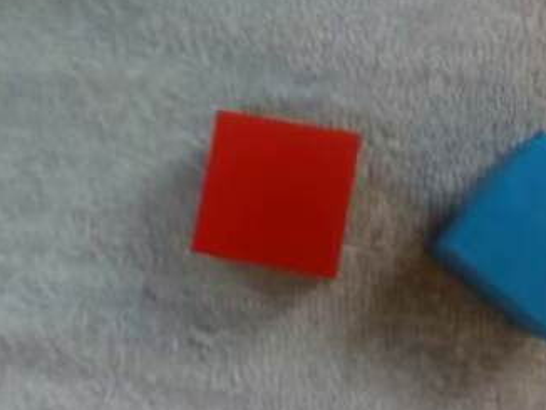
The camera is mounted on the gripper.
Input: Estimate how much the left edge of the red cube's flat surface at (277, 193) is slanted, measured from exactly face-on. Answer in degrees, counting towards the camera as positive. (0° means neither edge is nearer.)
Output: -3
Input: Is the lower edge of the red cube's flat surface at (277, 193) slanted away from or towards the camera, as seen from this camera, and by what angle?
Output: towards by 4°
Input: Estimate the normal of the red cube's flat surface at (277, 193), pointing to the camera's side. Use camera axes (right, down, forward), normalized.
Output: [-0.06, -0.06, -1.00]
